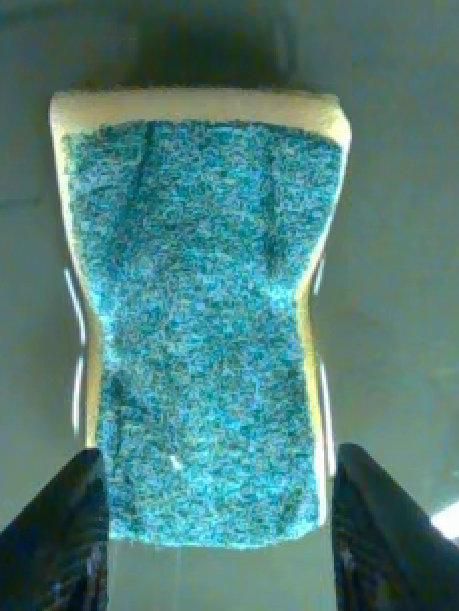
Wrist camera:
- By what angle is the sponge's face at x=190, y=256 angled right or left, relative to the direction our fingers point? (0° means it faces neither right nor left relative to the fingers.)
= 0°
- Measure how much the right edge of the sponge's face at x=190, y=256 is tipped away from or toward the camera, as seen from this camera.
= 3° toward the camera
